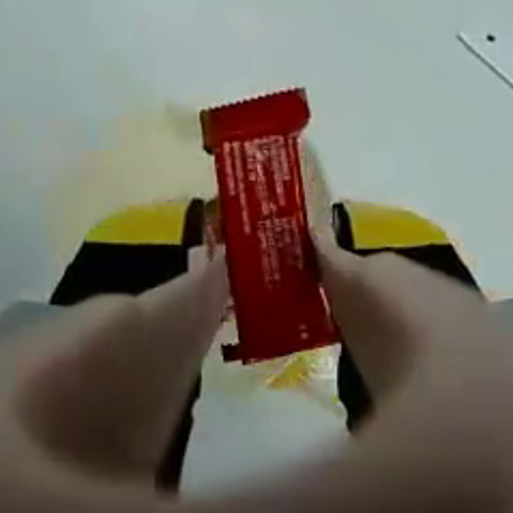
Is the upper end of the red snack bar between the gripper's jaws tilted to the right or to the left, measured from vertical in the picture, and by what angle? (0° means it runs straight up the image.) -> 10 deg left
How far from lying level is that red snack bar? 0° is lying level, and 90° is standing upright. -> 17 deg
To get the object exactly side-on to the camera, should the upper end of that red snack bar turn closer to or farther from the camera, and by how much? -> Turn it 5 deg farther from the camera
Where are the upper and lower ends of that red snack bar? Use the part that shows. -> (245, 97) and (290, 357)
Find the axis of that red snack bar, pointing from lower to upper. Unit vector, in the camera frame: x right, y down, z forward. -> [-0.16, -0.98, -0.13]
